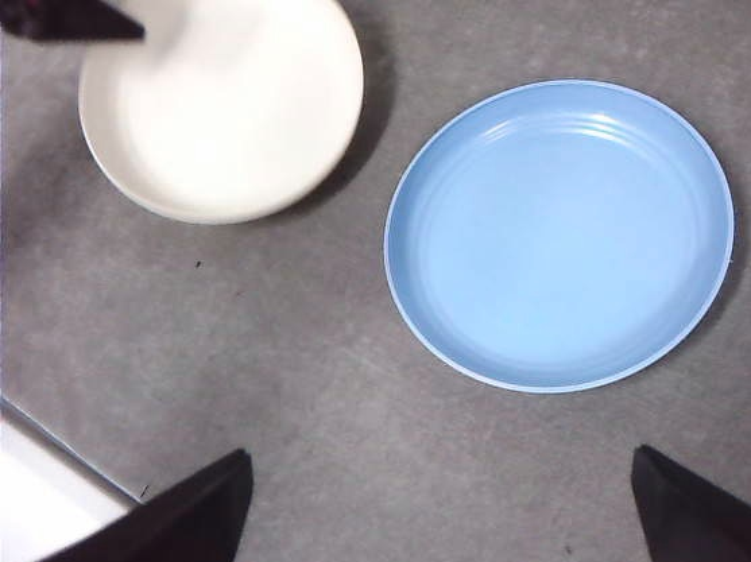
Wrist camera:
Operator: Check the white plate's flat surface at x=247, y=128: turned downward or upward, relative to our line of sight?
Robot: up
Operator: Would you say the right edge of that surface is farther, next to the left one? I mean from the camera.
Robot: no
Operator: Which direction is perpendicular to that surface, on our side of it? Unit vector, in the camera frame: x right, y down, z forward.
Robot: x=-0.39, y=-0.35, z=-0.85
